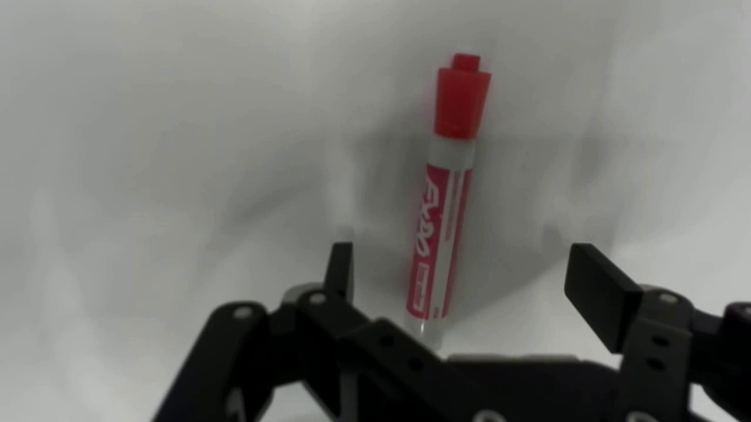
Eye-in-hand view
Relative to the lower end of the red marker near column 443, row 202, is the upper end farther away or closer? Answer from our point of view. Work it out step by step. Ends: upper column 465, row 54; lower column 421, row 345
Axis, lower to upper (right, down, forward): (0.08, -0.92, -0.37)
Result: closer
